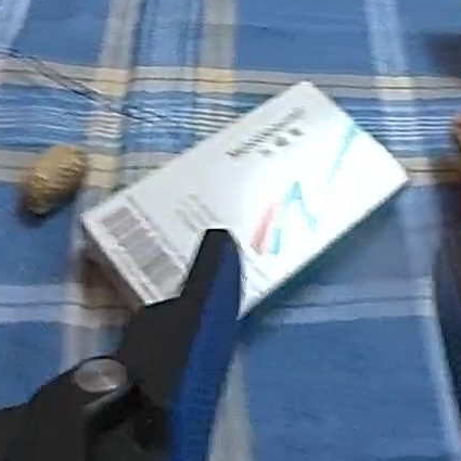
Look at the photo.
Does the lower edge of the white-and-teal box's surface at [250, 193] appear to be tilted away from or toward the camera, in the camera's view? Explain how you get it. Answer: Normal (right, down, forward): x=0.08, y=-0.46, z=-0.89
Result: toward
